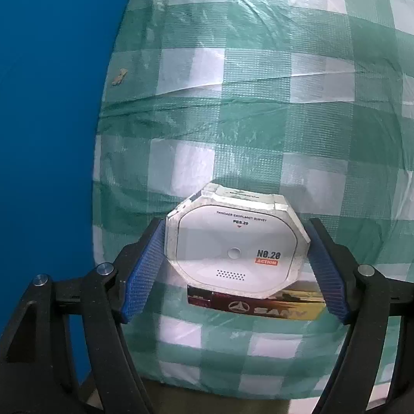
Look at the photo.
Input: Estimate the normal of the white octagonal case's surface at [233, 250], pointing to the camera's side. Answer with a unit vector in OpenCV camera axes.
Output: x=-0.18, y=0.31, z=-0.93
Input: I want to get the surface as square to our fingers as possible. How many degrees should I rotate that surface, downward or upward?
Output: Turn it downward by 8 degrees.
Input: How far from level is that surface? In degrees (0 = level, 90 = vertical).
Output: 2 degrees.
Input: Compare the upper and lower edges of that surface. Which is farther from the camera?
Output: The lower edge.
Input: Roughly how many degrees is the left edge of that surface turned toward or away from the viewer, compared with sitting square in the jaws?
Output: Away from the viewer by 4 degrees.
